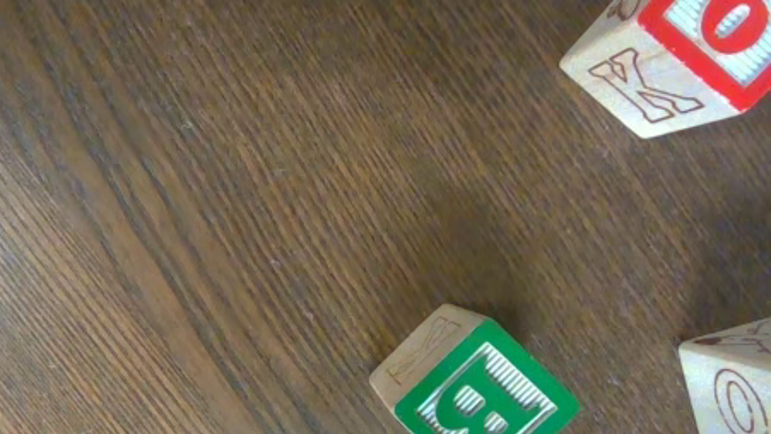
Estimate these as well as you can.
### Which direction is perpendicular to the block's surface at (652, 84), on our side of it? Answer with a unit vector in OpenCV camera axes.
[-0.64, 0.75, -0.16]

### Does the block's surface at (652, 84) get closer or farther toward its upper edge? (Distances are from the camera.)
Closer

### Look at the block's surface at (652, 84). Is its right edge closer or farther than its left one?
Closer

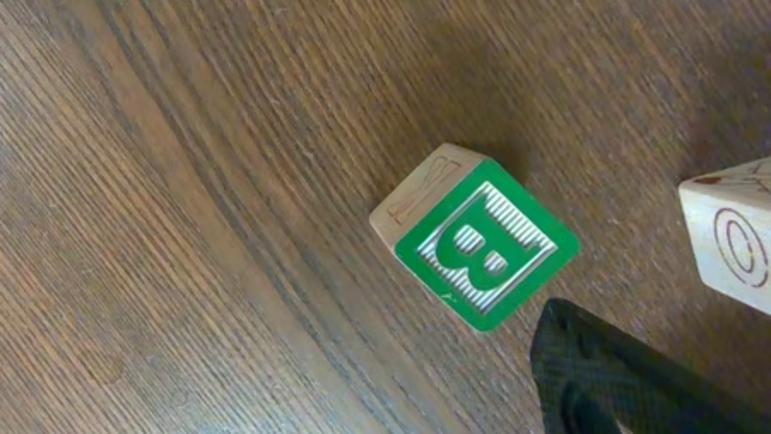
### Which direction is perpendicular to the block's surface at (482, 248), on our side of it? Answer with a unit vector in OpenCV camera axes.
[0.18, 0.23, -0.96]

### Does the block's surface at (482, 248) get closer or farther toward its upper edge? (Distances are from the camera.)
Closer

